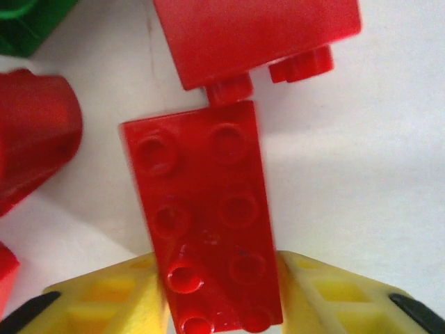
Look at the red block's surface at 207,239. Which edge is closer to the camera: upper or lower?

Upper

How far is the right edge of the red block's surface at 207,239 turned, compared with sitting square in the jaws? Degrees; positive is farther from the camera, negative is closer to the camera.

4

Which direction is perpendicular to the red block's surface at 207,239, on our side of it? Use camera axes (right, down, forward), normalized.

(0.07, 0.30, -0.95)

